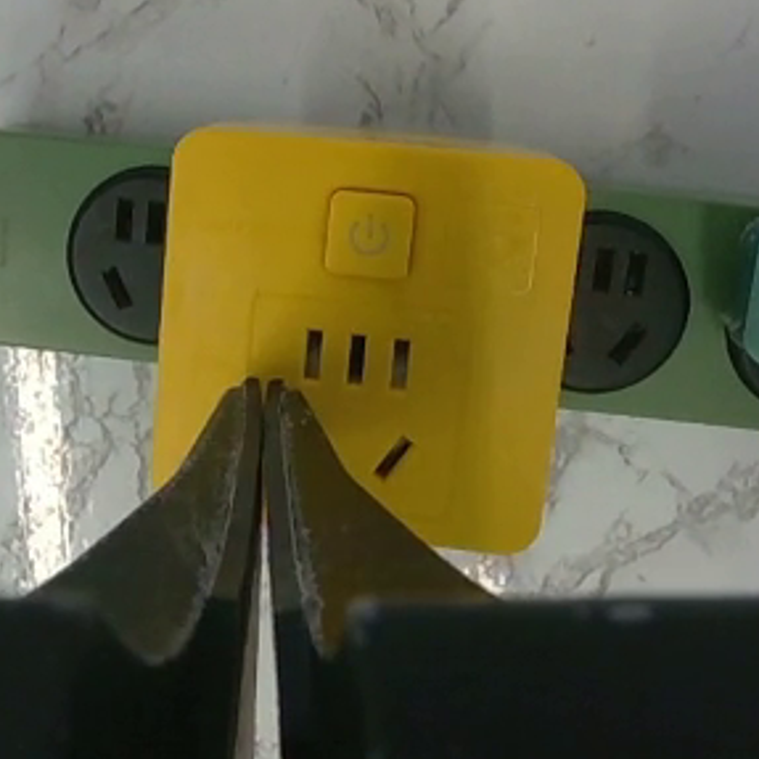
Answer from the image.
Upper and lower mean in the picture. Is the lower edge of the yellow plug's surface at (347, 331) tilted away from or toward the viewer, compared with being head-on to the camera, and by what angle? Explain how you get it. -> Normal (right, down, forward): [0.02, 0.17, -0.98]
Result: away from the viewer by 7°
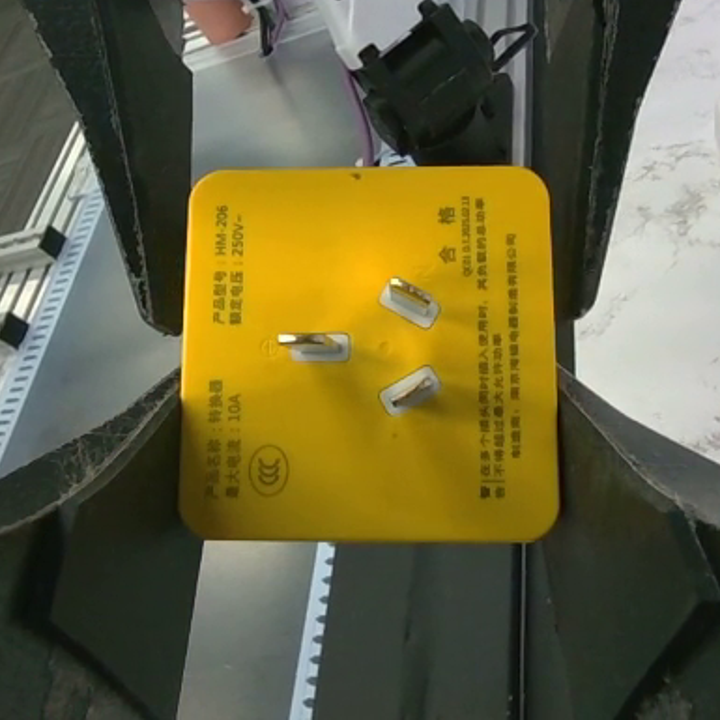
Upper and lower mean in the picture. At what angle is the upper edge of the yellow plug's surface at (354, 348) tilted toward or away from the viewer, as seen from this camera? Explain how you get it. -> Normal (right, down, forward): [-0.07, -0.05, -1.00]
Result: away from the viewer by 4°
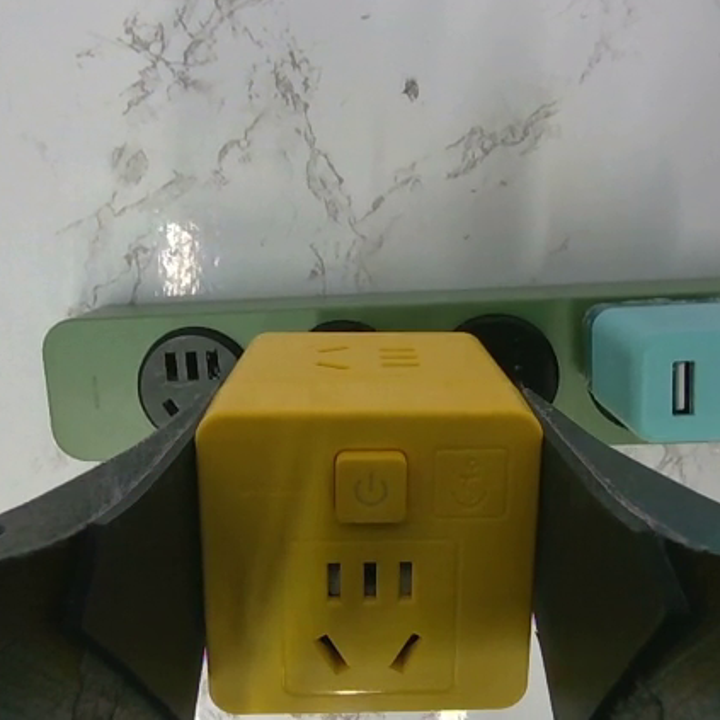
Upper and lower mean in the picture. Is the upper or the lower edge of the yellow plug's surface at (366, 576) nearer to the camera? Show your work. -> Normal (right, down, forward): [0.02, 0.14, -0.99]
Result: the upper edge
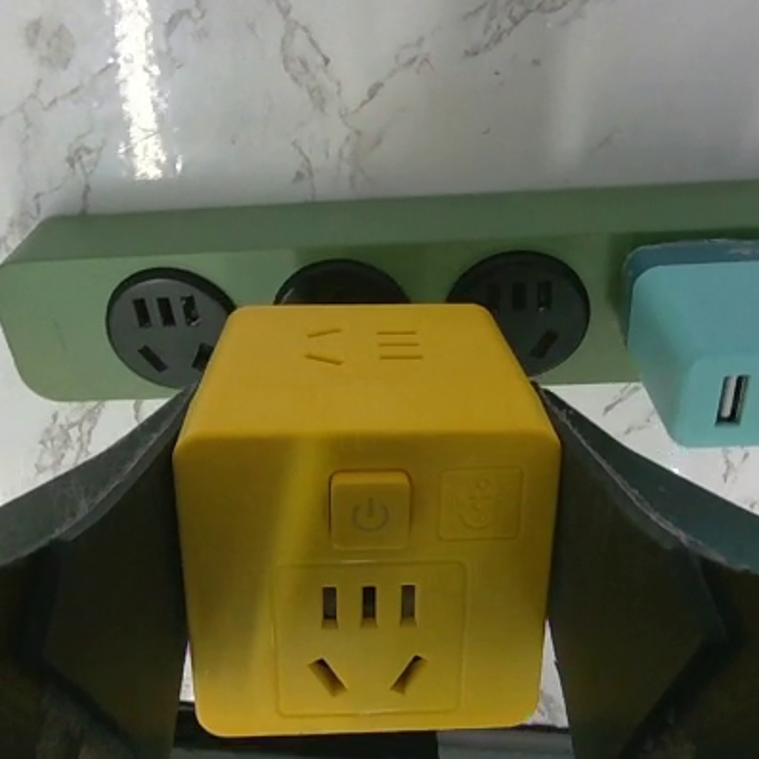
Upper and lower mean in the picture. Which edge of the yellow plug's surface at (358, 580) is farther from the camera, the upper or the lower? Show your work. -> Normal (right, down, forward): [0.06, 0.33, -0.94]
Result: the lower edge
